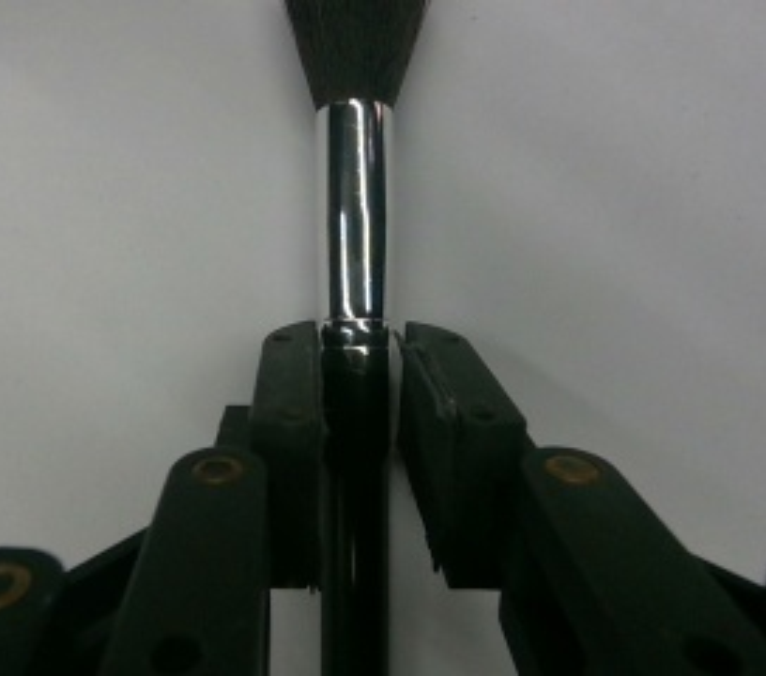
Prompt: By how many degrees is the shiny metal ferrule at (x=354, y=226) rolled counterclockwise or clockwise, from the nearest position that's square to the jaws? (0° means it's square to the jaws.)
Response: 1° counterclockwise

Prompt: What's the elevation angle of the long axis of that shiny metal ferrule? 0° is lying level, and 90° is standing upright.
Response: 2°

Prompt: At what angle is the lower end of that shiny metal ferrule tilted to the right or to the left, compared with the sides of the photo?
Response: 1° to the right

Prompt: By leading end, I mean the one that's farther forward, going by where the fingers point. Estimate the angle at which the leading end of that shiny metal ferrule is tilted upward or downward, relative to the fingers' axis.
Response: 70° upward

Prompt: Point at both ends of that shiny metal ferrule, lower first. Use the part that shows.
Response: (x=357, y=345) and (x=352, y=99)

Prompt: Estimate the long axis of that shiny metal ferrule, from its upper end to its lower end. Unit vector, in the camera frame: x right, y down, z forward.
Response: (0.02, 1.00, -0.03)

